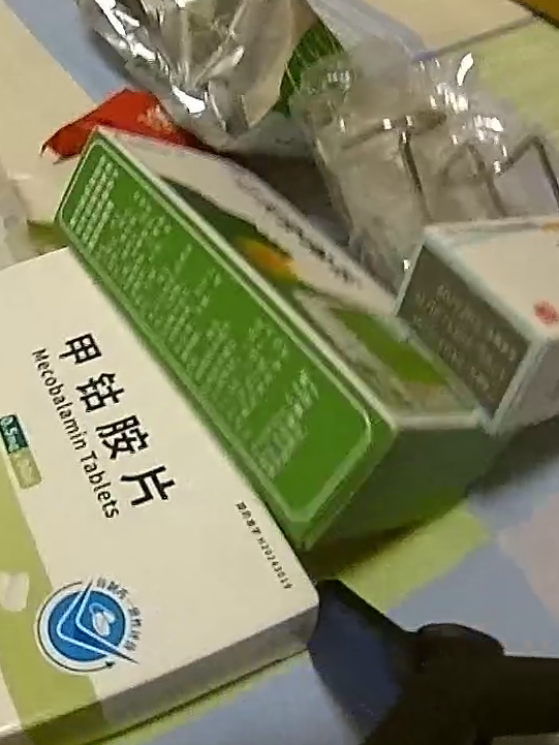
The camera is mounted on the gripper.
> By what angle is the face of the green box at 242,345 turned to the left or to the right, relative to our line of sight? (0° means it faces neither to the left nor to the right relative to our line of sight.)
41 degrees left.
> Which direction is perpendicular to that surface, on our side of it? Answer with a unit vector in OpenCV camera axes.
[-0.61, -0.05, -0.79]
